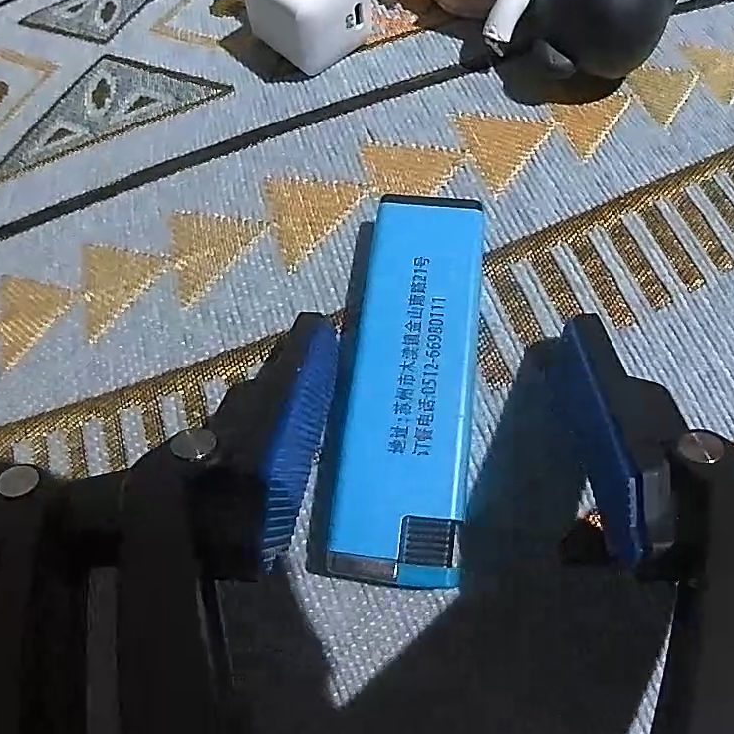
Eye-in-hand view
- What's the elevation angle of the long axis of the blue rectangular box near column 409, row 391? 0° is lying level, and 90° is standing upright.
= 1°
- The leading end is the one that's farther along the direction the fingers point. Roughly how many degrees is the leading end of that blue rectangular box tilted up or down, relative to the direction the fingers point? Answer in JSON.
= {"direction": "up", "degrees": 39}
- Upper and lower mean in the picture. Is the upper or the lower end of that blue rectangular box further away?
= The upper end
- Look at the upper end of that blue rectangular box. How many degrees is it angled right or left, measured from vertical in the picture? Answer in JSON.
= {"direction": "right", "degrees": 7}
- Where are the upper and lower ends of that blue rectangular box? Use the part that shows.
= column 433, row 196 and column 387, row 584
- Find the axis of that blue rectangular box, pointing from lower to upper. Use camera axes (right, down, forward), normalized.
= (0.15, -0.95, 0.29)
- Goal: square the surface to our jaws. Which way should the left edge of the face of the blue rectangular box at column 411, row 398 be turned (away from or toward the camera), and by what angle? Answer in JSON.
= {"turn": "none", "degrees": 0}
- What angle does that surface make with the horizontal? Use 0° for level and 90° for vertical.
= 1°
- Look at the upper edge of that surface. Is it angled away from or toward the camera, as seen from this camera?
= Away
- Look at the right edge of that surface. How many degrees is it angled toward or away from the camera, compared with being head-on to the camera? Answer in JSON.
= {"direction": "toward", "degrees": 2}
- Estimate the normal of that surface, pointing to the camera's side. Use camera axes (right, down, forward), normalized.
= (-0.10, -0.30, -0.95)
